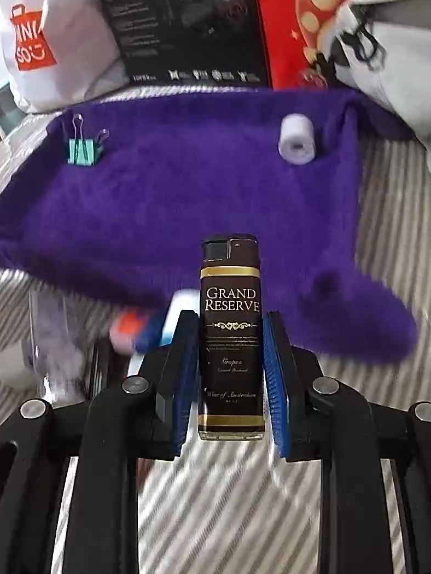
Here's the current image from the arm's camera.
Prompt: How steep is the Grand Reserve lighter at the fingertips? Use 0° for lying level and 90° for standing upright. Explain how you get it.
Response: Ends: lower (230,440); upper (231,234)
Axis, upper to lower (right, down, forward): x=-0.02, y=0.95, z=-0.30
Up: x=-0.22, y=-0.47, z=-0.85
Result: 11°.

